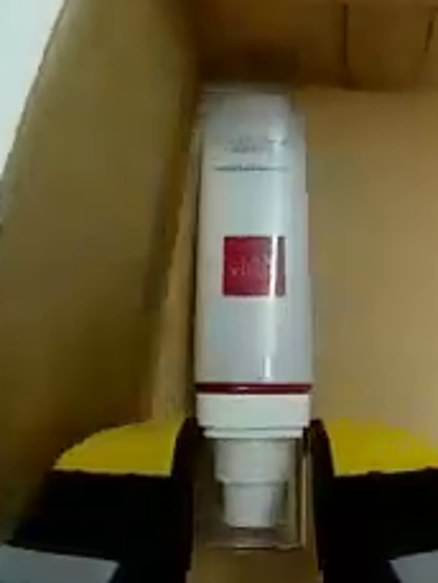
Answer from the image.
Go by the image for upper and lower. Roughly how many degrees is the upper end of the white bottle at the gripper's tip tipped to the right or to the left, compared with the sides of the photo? 0 deg
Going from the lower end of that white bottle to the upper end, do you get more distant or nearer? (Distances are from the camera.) More distant
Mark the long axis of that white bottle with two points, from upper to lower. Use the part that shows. 255,87 and 254,528
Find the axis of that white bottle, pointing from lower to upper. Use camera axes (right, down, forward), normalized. (0.02, -0.97, 0.26)
